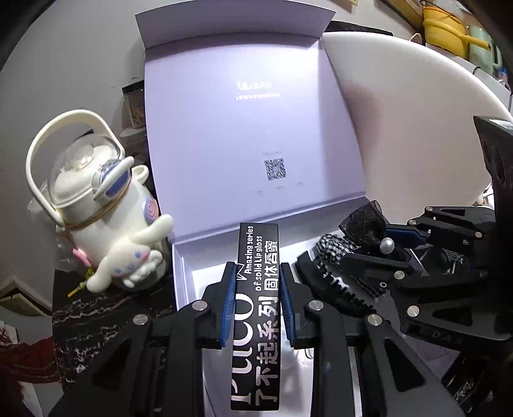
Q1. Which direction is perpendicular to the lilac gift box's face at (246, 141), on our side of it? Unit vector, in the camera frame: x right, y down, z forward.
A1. (0.21, 0.07, -0.97)

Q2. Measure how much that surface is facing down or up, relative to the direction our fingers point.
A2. 9° up

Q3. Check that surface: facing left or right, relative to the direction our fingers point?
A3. right

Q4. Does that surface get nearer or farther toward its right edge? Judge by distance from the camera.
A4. farther

